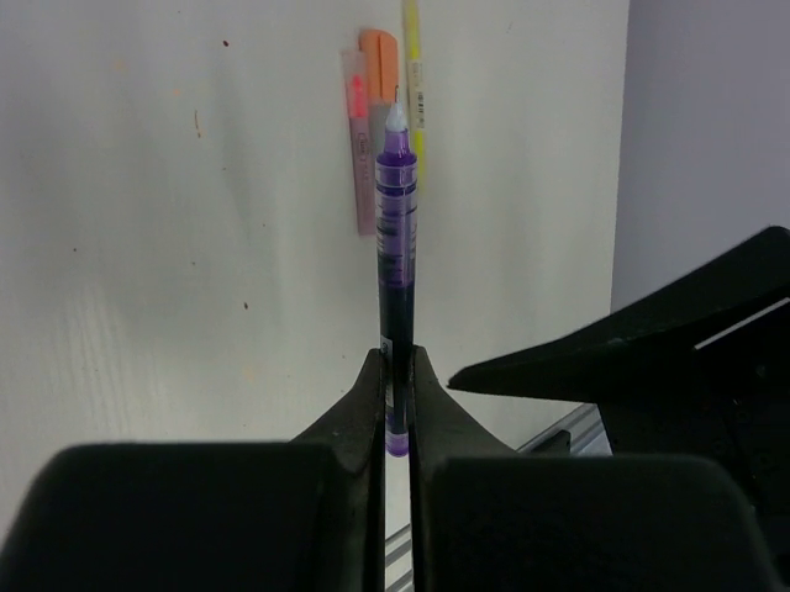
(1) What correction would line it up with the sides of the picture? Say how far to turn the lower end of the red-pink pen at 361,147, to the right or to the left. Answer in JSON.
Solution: {"turn": "left", "degrees": 5}
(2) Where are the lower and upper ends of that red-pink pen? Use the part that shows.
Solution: 369,235 and 352,50
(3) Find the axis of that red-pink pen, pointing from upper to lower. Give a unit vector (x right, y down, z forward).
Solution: [0.08, 0.98, 0.21]
